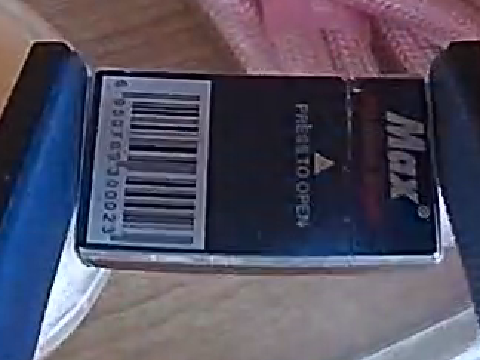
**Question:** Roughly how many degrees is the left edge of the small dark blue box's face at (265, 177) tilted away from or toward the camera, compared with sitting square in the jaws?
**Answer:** 2 degrees away

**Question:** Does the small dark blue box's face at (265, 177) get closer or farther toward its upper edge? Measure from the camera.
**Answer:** farther

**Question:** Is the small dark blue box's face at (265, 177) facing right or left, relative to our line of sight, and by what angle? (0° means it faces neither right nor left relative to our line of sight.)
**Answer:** 1 degree left

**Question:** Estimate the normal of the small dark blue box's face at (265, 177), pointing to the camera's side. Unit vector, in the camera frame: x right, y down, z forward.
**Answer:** [-0.04, -0.29, -0.96]

